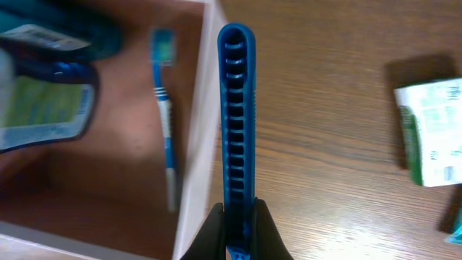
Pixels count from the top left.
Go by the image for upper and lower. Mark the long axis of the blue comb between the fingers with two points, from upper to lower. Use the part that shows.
[238, 23] and [239, 259]
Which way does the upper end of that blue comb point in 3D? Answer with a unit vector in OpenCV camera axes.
[-0.01, -0.97, -0.24]
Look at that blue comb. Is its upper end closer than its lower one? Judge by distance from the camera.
Yes.
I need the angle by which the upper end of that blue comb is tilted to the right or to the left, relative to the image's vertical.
0 degrees.
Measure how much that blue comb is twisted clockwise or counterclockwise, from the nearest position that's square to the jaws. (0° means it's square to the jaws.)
Counterclockwise by 1 degree.
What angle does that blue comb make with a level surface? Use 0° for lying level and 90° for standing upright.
8 degrees.
